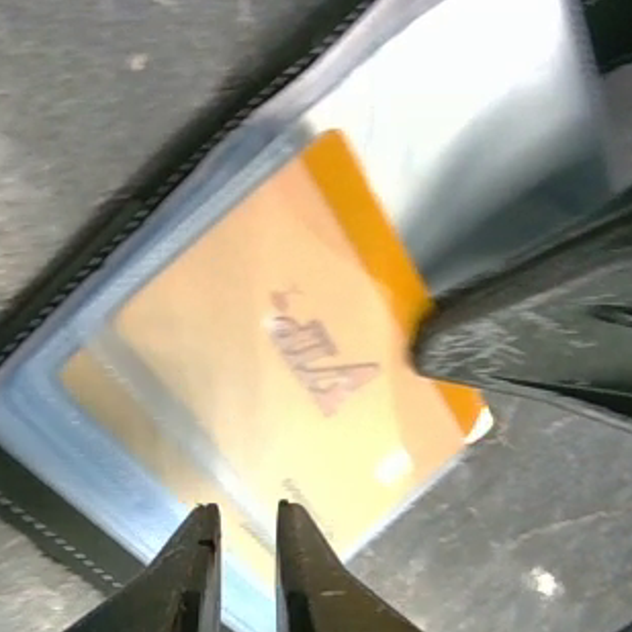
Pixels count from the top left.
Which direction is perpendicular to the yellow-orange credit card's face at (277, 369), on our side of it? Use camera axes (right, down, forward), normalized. [0.52, 0.28, -0.81]
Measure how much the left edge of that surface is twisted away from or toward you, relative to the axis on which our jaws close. Toward me by 27°.
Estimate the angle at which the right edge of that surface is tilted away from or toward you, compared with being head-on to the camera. Away from me by 31°.
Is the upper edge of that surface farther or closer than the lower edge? Closer.
